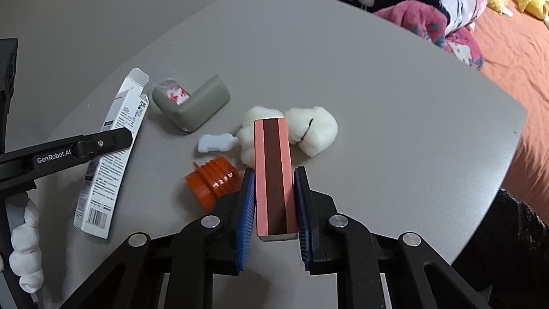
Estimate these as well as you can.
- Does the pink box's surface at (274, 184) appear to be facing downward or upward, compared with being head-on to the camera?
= Upward.
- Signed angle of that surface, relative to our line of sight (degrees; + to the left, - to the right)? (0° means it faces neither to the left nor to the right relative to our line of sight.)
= 3
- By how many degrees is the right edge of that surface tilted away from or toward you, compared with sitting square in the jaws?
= Toward me by 3°.
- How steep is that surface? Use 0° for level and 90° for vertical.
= 12°.
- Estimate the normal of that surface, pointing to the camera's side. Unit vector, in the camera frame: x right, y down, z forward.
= x=-0.06, y=-0.51, z=-0.86
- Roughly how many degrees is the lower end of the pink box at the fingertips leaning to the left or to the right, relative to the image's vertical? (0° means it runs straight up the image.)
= To the right by 6°.
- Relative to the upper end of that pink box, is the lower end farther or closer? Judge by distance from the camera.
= Closer.
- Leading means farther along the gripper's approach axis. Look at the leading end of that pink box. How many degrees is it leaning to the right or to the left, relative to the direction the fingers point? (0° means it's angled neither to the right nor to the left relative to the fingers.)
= To the left by 6°.
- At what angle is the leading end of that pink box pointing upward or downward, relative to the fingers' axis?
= Upward by 35°.
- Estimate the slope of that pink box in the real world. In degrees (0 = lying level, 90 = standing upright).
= 2°.
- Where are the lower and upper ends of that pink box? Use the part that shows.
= (280, 240) and (268, 118)
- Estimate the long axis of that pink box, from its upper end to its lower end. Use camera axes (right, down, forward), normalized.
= x=0.09, y=0.85, z=-0.51
